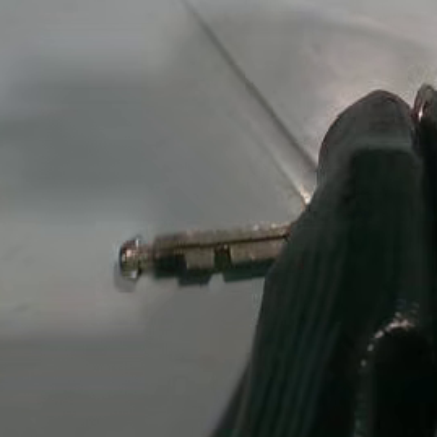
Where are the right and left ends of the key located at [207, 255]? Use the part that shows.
[292, 249] and [117, 262]
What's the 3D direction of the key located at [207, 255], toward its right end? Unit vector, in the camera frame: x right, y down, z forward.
(1.00, -0.04, -0.04)
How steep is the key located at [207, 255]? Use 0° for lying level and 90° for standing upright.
4 degrees
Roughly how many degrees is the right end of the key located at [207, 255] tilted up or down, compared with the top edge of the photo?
4 degrees up
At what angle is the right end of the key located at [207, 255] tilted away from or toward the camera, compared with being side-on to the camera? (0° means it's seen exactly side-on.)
3 degrees toward
